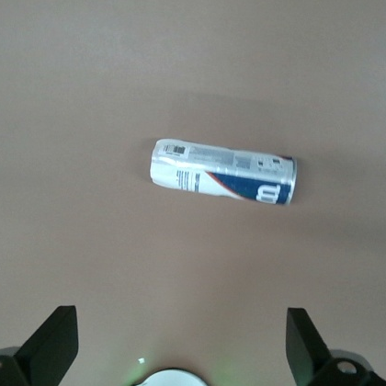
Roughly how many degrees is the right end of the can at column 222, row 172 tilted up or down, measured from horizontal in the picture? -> down by 10°
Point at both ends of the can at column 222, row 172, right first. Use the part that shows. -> column 294, row 185 and column 151, row 159
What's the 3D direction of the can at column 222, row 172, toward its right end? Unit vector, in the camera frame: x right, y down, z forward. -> (0.98, 0.18, -0.04)
